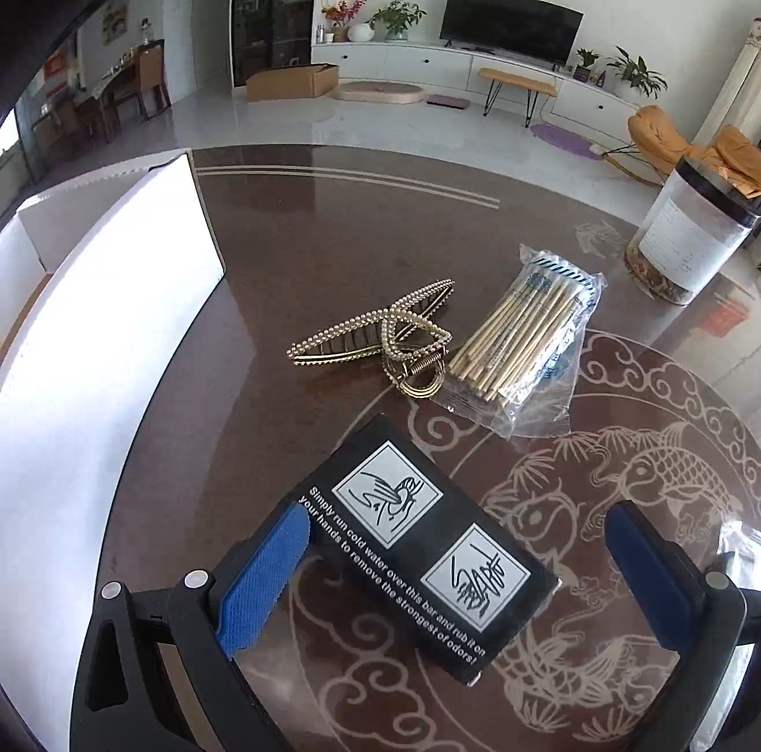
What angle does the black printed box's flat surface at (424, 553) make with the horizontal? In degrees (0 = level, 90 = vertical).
3°
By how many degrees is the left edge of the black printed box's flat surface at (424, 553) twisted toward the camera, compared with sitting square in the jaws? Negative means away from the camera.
9
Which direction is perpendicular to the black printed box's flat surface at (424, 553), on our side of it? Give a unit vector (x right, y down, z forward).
[0.00, -0.55, -0.84]
